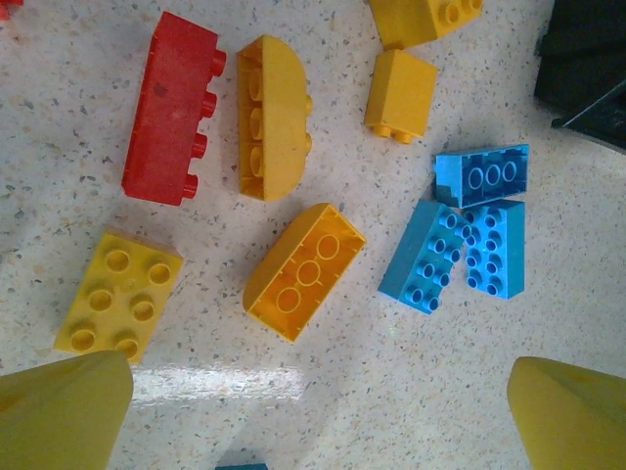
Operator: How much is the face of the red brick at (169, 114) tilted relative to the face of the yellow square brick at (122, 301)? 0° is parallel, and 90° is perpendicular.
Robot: 3°
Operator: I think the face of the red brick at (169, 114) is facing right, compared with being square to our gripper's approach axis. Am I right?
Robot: yep
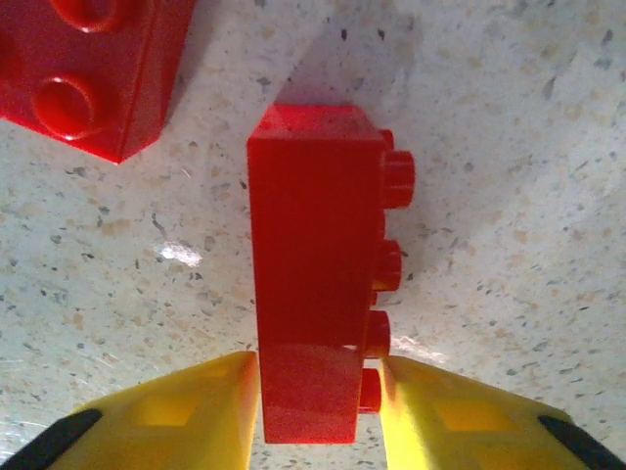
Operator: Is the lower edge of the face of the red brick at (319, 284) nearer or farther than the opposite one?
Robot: farther
